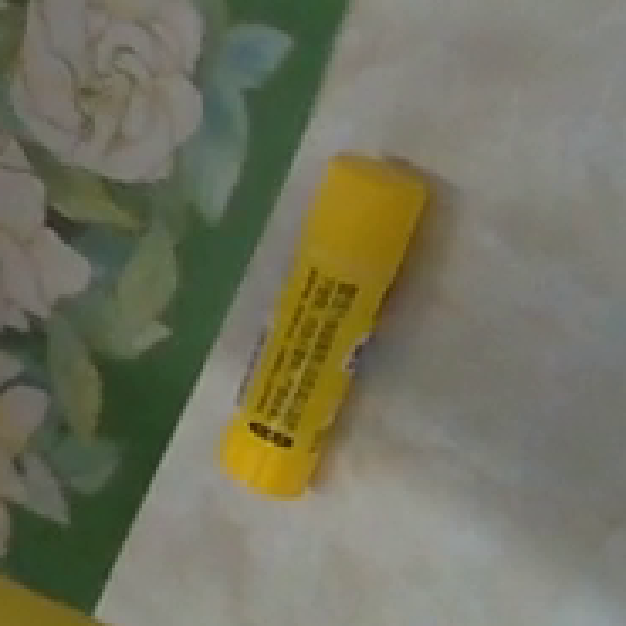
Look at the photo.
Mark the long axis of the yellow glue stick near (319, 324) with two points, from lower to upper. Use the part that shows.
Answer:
(253, 488) and (385, 161)
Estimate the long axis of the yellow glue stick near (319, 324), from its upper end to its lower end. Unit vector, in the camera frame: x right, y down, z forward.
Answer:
x=-0.36, y=0.88, z=0.31
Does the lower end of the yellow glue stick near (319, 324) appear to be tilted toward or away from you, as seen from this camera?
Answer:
away
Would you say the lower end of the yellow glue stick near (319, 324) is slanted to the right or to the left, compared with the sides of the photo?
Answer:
left
